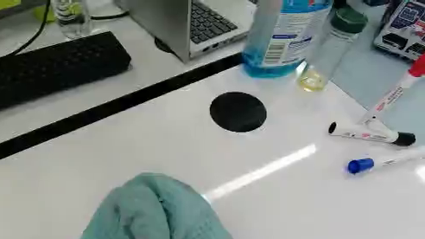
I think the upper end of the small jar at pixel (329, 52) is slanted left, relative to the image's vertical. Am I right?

no

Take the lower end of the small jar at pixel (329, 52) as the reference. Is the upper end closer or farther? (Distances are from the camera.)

closer

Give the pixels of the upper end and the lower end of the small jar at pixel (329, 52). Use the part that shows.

(355, 8) and (306, 90)

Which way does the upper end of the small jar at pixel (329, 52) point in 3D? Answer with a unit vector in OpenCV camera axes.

[0.11, -0.69, -0.71]

